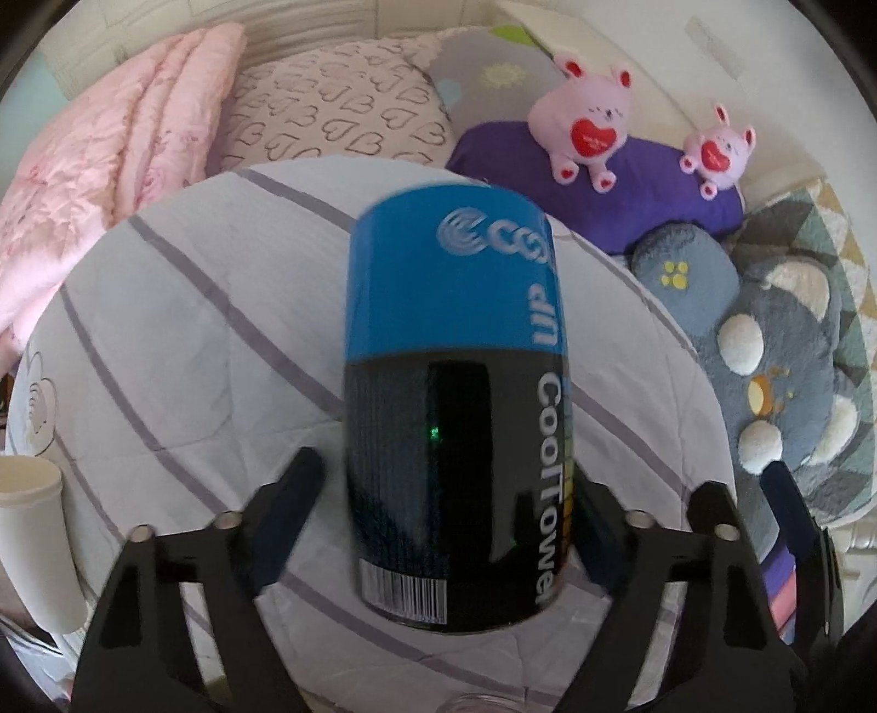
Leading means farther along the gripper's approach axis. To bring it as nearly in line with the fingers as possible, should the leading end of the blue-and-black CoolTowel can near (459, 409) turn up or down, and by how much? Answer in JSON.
{"turn": "down", "degrees": 66}
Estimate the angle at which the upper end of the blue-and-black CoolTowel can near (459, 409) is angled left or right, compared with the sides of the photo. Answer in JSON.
{"direction": "right", "degrees": 2}
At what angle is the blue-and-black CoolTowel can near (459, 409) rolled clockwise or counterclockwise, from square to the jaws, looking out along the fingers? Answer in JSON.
{"direction": "clockwise", "degrees": 2}
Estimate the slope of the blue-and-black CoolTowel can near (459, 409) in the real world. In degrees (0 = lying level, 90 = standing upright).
3 deg
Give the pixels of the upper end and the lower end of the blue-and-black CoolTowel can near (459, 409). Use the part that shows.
(462, 184) and (446, 632)
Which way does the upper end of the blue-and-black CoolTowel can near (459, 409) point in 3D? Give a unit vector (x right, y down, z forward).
(0.04, -0.99, 0.16)
